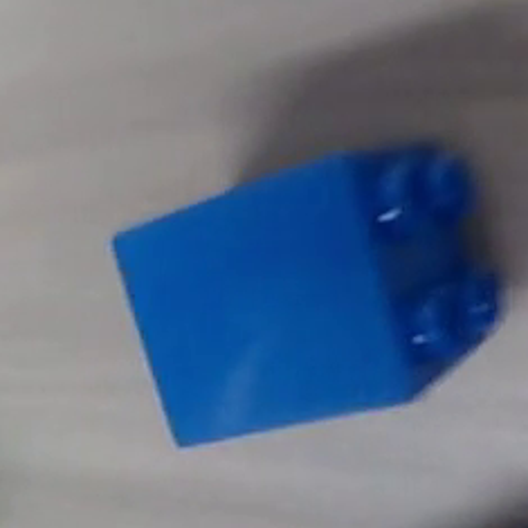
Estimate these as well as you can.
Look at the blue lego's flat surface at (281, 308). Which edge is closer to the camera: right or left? Right
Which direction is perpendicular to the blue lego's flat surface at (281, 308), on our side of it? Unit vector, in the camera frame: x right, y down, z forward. x=-0.49, y=0.17, z=-0.85
